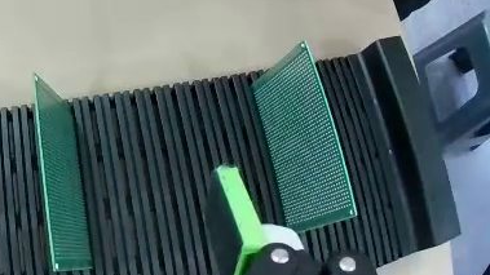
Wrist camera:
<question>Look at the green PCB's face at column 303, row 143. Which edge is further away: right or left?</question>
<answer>left</answer>
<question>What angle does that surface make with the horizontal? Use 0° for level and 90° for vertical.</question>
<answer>77 degrees</answer>
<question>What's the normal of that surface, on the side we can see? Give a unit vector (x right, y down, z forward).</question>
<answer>(-0.85, 0.09, -0.52)</answer>
